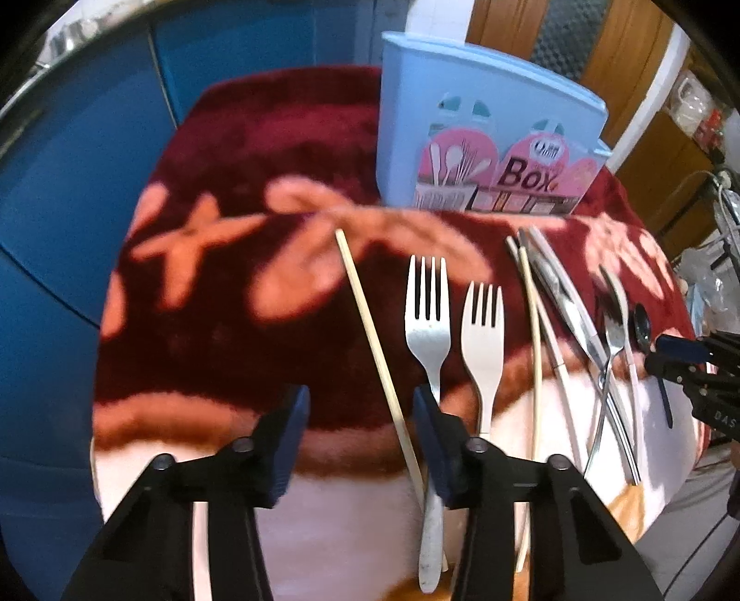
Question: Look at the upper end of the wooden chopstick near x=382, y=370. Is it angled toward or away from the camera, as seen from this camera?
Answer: away

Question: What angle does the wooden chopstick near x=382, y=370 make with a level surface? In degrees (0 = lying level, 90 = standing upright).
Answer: 2 deg

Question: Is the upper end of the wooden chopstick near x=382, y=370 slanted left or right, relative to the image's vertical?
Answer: left

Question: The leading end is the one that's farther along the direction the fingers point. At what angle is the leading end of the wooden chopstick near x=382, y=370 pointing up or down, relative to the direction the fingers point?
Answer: 54 deg up

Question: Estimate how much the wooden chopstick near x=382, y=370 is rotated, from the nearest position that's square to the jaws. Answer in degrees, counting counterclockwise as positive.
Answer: 20

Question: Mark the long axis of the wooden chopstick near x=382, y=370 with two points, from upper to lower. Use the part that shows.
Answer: x=338, y=229 and x=426, y=509

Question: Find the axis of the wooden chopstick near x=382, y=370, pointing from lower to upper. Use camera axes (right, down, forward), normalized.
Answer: x=-0.29, y=-0.88, z=0.37

